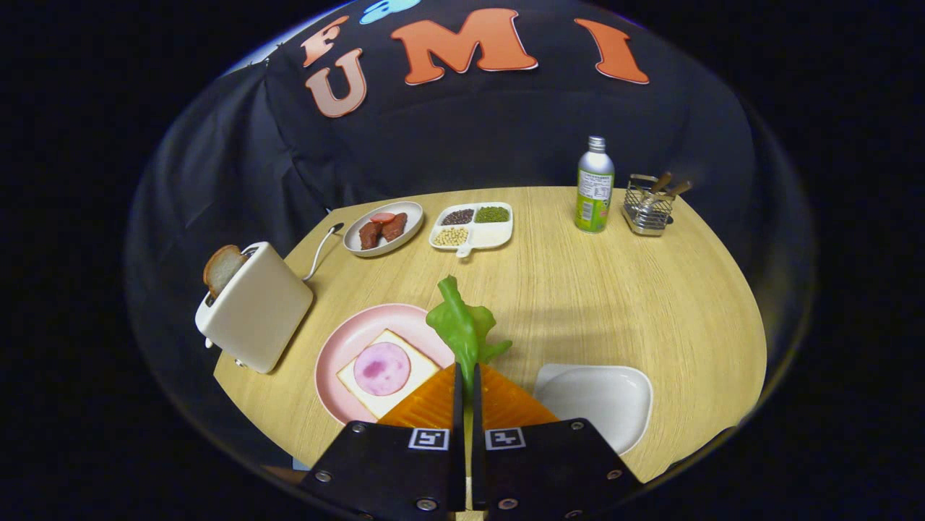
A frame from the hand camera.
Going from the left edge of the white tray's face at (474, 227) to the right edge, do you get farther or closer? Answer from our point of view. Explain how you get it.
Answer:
Normal (right, down, forward): x=-0.21, y=-0.70, z=-0.68
Result: closer
